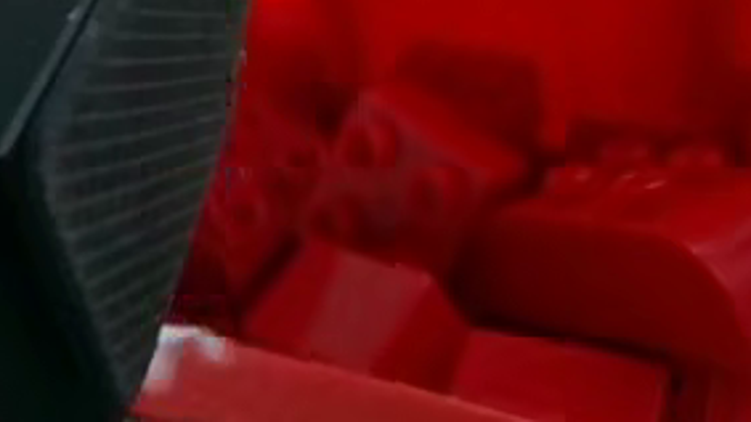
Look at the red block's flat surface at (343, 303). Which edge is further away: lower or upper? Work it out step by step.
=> Normal (right, down, forward): (-0.38, -0.67, -0.63)
Result: Upper
